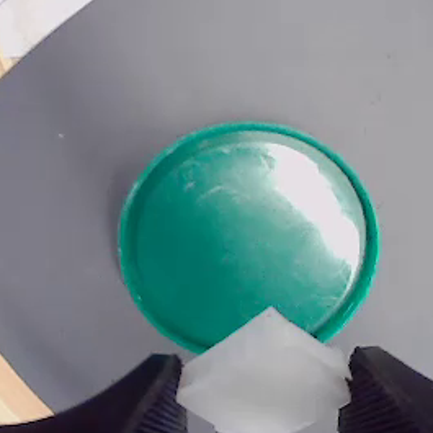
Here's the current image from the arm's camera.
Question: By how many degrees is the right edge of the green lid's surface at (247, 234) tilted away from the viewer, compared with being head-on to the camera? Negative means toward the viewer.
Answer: -1

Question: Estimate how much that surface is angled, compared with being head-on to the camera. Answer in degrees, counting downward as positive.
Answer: 11

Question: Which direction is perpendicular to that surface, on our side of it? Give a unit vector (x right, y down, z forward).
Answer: [-0.09, 0.16, -0.98]

